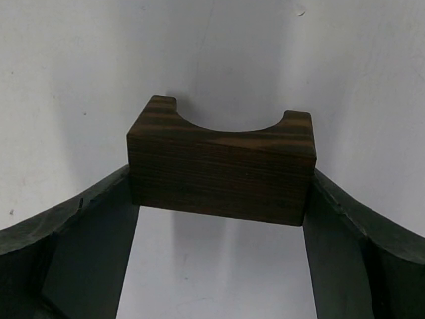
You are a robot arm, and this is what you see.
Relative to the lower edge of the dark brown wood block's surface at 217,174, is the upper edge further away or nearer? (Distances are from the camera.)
nearer
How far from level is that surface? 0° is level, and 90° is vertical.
3°
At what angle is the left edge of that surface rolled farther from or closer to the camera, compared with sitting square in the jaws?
5° farther
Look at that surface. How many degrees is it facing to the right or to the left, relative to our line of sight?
9° left
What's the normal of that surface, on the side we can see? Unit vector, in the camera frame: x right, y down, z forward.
[-0.15, 0.53, -0.84]
